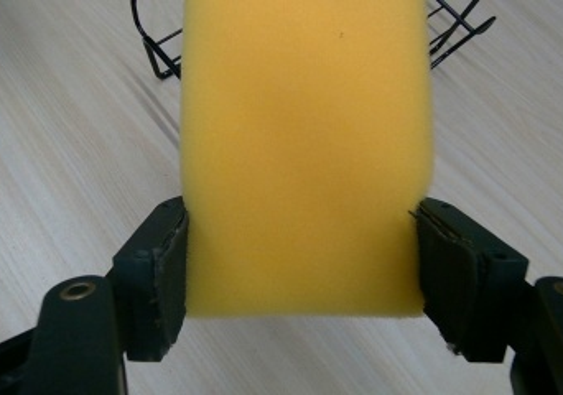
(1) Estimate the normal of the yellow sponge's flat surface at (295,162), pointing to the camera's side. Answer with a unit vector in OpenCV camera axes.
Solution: x=0.02, y=-0.05, z=-1.00
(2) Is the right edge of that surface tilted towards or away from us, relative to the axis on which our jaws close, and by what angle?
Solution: towards us by 1 degree
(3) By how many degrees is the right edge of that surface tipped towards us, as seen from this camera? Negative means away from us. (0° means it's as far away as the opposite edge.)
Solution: -3
